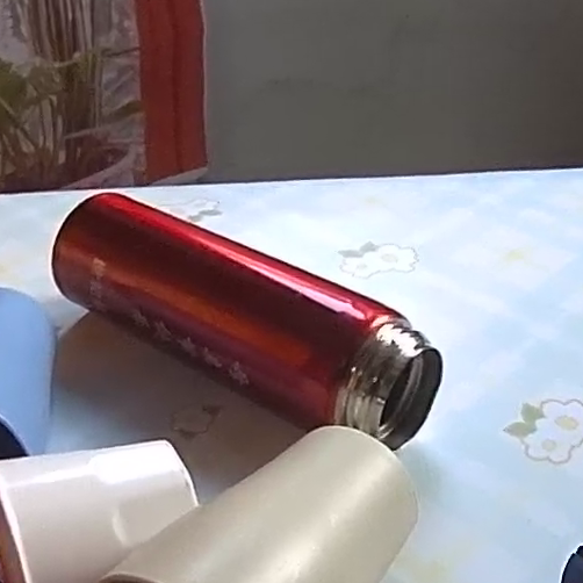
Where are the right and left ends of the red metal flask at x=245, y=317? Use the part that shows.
x=429, y=408 and x=60, y=226
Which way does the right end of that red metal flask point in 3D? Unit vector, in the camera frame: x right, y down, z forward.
x=0.76, y=0.34, z=-0.56
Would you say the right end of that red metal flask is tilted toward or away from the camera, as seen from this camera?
toward
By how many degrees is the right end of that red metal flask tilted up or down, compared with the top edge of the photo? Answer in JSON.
{"direction": "down", "degrees": 26}
